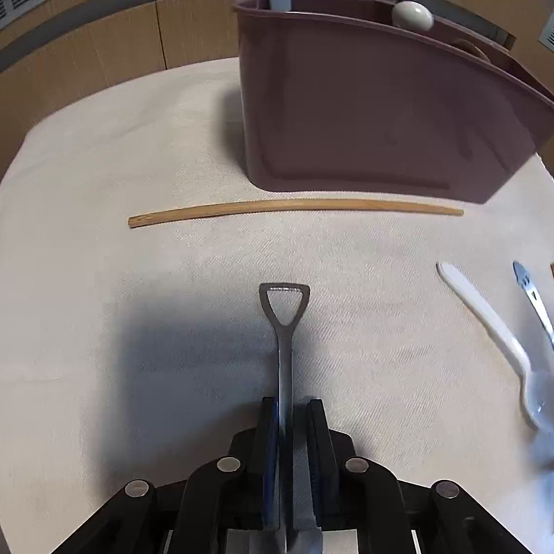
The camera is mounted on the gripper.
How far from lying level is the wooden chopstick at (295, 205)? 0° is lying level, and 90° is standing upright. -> 1°
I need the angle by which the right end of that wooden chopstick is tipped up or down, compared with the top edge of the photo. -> up by 2°
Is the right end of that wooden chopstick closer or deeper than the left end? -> deeper
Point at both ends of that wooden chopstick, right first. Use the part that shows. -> (463, 213) and (127, 224)
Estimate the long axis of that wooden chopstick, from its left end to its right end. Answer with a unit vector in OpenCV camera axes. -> (0.99, -0.08, 0.10)
